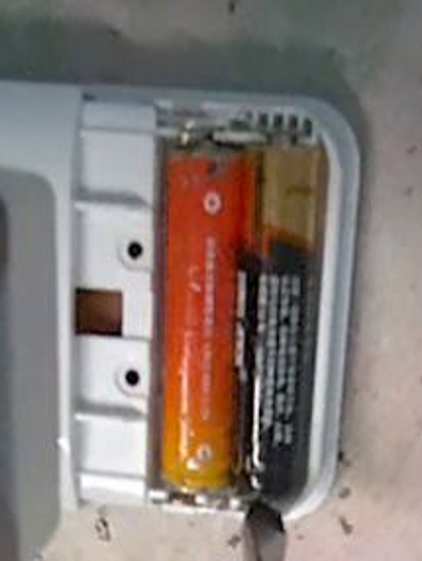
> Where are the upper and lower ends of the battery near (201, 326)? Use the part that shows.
(205, 148) and (198, 492)
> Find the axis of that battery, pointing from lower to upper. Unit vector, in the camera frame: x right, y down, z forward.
(0.03, -1.00, 0.04)
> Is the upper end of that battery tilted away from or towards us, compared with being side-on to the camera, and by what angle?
0°.
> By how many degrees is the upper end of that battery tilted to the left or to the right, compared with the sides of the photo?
Right by 1°.
